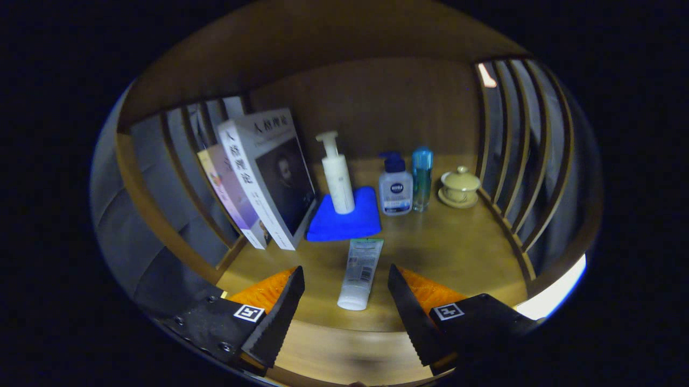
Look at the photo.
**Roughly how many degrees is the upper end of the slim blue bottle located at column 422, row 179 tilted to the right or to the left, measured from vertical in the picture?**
Right by 1°.

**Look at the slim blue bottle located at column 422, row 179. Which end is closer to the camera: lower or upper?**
Upper.

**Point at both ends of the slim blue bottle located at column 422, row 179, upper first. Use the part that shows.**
column 422, row 147 and column 420, row 212

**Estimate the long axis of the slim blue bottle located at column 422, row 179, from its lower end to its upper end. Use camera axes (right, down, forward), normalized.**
x=-0.23, y=-0.80, z=-0.56

